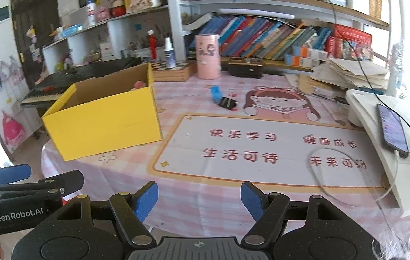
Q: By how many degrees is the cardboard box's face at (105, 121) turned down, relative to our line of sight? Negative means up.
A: 30
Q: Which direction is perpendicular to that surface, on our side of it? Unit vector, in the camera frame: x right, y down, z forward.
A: [0.27, 0.54, -0.80]
